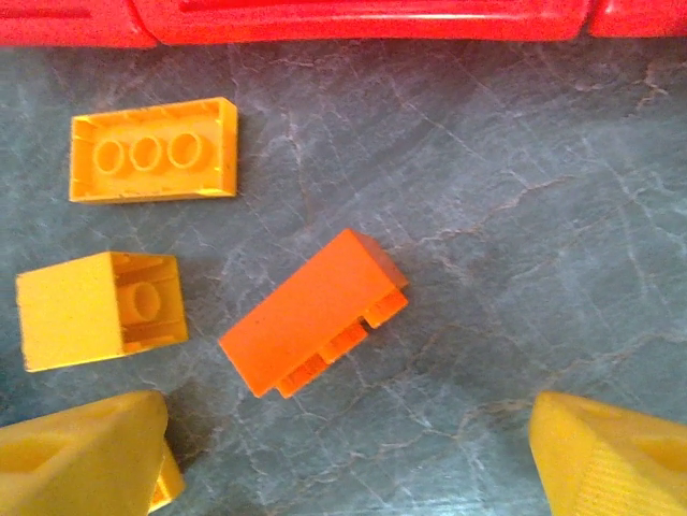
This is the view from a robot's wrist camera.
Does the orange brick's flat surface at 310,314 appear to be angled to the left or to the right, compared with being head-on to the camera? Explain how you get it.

Normal (right, down, forward): [-0.27, 0.00, -0.96]
Result: To the left.

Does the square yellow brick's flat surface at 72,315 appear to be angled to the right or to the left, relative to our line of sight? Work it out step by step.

Normal (right, down, forward): [-0.29, -0.02, -0.96]
Result: To the left.

